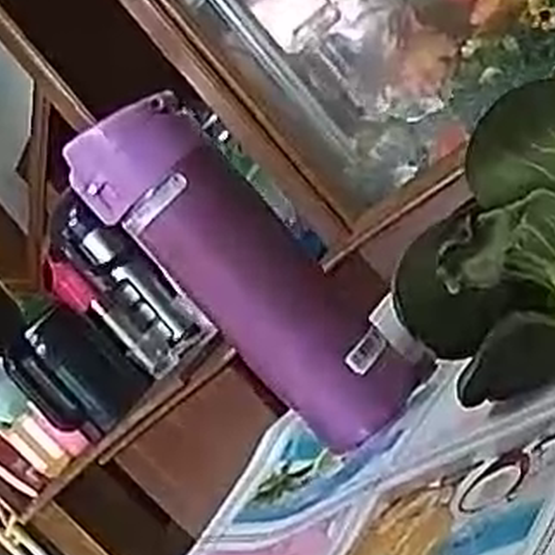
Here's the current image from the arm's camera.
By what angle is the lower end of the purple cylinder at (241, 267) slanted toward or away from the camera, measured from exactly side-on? Away from the camera by 2 degrees
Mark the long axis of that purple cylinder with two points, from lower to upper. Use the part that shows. (384, 427) and (102, 107)
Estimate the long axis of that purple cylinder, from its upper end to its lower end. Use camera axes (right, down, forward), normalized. x=0.66, y=0.74, z=0.07
